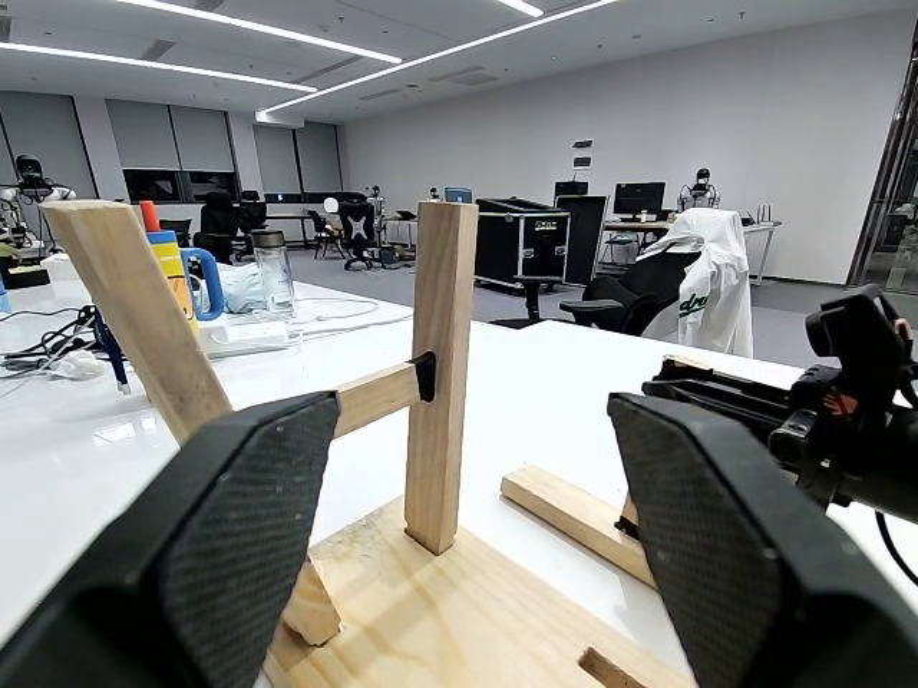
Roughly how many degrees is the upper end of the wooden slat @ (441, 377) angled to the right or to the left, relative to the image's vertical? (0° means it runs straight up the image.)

To the right by 3°.

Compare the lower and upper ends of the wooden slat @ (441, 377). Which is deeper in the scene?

The lower end.

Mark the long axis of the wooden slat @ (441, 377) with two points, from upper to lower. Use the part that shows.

(451, 203) and (431, 553)

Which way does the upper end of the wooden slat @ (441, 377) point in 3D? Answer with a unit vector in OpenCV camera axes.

(0.07, -0.99, -0.10)

